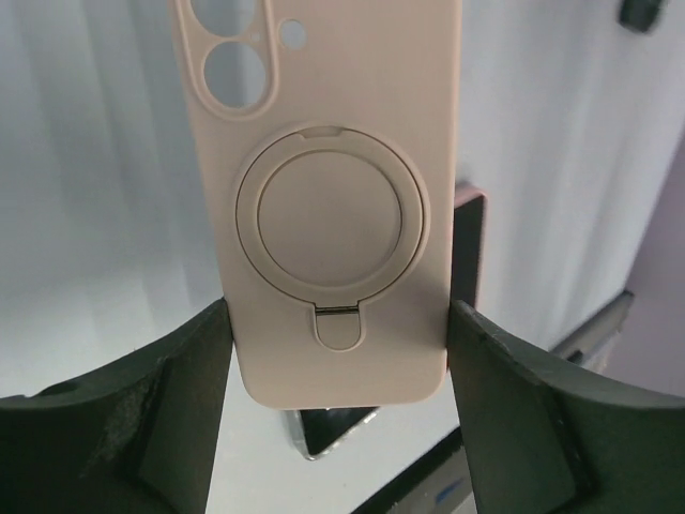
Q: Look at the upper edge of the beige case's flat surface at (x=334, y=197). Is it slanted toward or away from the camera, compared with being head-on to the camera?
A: Toward.
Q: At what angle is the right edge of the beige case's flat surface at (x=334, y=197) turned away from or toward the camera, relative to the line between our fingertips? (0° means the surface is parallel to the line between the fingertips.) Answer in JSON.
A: {"direction": "away", "degrees": 4}
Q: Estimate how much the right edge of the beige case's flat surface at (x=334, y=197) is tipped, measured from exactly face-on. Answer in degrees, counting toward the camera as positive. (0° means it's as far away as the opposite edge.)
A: -2
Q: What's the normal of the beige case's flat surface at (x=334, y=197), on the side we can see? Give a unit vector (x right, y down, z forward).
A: (0.06, 0.39, -0.92)
